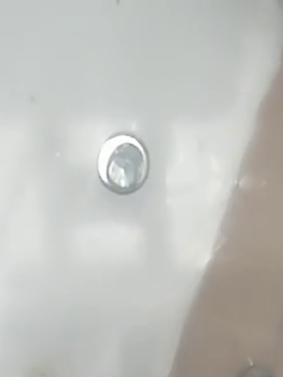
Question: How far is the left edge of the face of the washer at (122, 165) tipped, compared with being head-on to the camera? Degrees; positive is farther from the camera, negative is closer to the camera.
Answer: -2

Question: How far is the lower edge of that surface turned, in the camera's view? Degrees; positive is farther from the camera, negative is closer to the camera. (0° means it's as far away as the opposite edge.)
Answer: 5

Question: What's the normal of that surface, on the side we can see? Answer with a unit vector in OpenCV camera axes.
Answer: (0.06, 0.12, -0.99)

